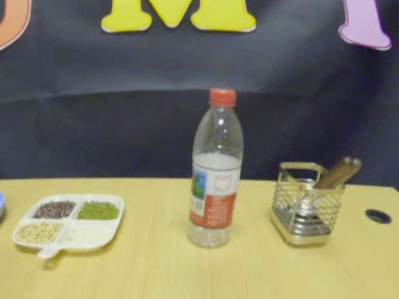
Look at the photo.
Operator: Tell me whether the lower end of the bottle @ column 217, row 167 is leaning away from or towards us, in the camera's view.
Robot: away
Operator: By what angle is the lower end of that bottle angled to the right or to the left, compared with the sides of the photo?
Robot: 6° left
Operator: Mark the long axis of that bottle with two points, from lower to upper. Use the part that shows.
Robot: column 207, row 247 and column 223, row 89
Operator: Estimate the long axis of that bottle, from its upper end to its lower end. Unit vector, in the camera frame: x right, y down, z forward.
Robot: x=-0.07, y=0.98, z=0.17
